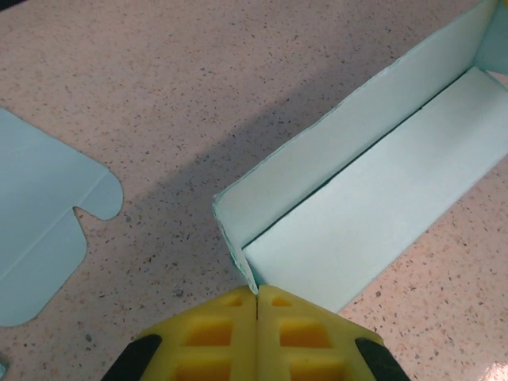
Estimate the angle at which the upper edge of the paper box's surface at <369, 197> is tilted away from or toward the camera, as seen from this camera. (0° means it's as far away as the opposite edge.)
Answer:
21 degrees away
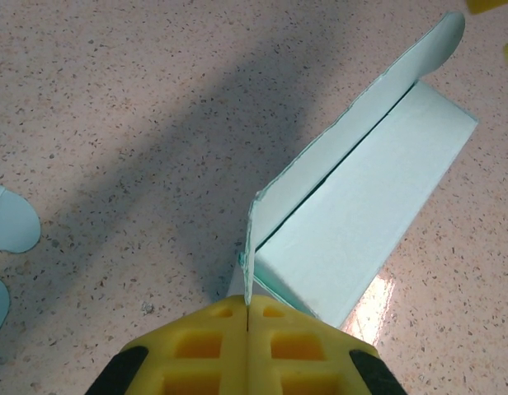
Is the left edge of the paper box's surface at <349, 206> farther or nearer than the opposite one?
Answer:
Nearer
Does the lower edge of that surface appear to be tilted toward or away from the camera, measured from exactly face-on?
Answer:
Toward
